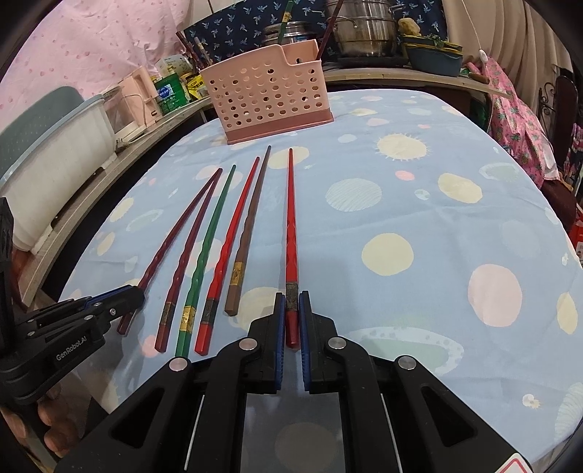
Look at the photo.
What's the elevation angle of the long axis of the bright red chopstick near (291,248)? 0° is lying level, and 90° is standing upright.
2°
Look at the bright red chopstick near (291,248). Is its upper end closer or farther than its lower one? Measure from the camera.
Farther
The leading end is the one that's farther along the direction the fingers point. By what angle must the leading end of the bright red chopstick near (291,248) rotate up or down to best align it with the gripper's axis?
Turn it 32° down
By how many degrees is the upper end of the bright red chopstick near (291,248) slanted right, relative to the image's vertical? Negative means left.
-1
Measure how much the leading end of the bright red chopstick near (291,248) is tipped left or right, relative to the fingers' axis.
1° left
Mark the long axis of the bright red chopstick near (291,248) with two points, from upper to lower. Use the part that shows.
(290,148) and (292,349)
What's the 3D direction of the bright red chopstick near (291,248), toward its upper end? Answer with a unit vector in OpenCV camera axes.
(-0.01, -0.70, 0.71)
